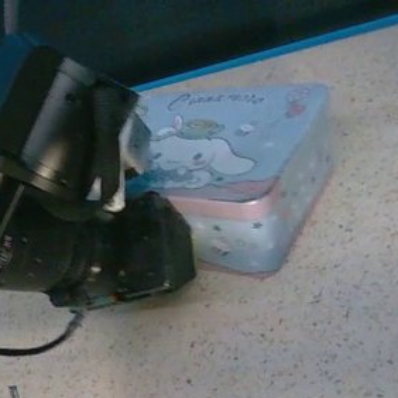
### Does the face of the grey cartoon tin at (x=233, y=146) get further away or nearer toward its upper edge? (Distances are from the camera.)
Further away

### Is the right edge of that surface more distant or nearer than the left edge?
Nearer

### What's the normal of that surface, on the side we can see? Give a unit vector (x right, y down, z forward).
(-0.26, -0.75, -0.61)

